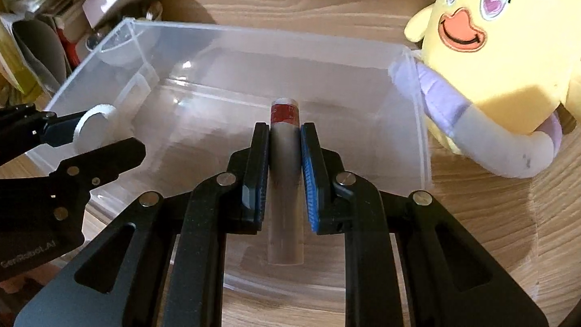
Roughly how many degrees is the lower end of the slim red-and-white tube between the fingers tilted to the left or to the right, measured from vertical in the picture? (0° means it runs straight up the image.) 0 degrees.
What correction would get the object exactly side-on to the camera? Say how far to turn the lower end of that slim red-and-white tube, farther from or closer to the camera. Turn it farther from the camera by 13 degrees.
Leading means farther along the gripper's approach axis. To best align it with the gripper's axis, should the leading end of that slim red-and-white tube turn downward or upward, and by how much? Turn it down by 37 degrees.
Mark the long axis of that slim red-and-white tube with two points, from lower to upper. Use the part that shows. <286, 264> and <284, 98>
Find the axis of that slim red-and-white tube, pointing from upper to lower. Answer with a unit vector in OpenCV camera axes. x=0.02, y=0.96, z=-0.28
